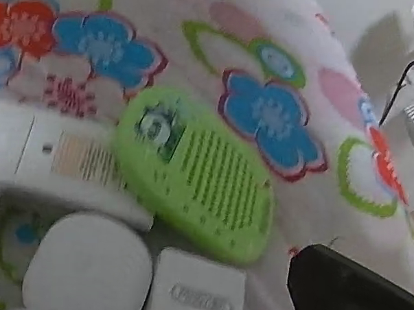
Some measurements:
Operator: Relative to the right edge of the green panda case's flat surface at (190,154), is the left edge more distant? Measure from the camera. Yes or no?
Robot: No.
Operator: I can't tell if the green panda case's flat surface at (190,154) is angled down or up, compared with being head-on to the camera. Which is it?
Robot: Up.
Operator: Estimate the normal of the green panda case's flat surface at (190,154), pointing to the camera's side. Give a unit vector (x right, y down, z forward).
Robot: x=0.65, y=-0.45, z=-0.61
